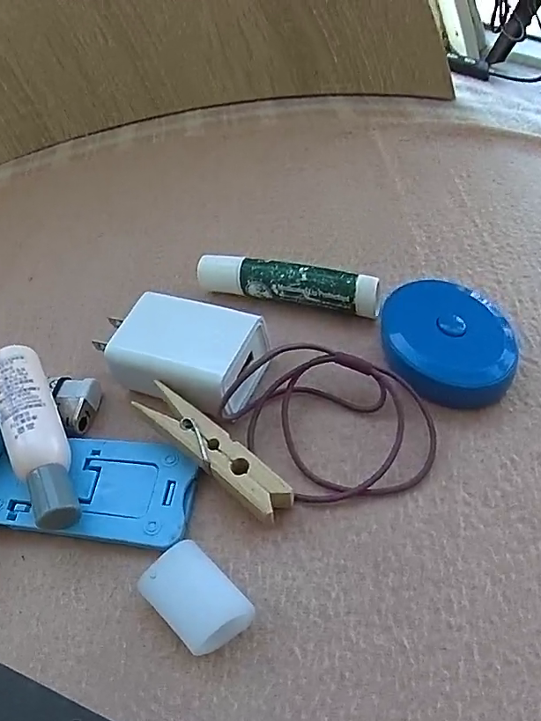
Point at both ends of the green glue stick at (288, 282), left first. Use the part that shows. (197, 271) and (378, 300)
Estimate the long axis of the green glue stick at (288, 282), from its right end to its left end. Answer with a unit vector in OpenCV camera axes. (-0.93, -0.17, 0.33)
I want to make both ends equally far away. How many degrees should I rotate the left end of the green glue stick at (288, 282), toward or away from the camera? Turn it 19° toward the camera
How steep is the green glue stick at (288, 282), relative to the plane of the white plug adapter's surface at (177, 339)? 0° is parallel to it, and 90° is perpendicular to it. 1°
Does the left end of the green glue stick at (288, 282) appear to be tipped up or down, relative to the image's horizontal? Up
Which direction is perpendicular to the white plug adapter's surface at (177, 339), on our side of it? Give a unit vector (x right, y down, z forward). (-0.13, -0.64, -0.76)
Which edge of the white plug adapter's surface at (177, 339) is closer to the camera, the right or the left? Right
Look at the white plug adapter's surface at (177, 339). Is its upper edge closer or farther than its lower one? Farther
